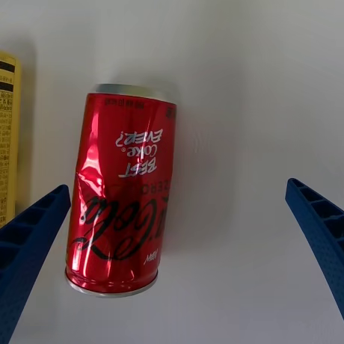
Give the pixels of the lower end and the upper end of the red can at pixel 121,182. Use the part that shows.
105,296 and 135,86

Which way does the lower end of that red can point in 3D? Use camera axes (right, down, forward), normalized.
x=-0.13, y=0.98, z=0.13

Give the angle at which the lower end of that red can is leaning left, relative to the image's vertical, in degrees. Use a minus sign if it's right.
8

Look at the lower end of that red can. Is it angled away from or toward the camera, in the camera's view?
Away.

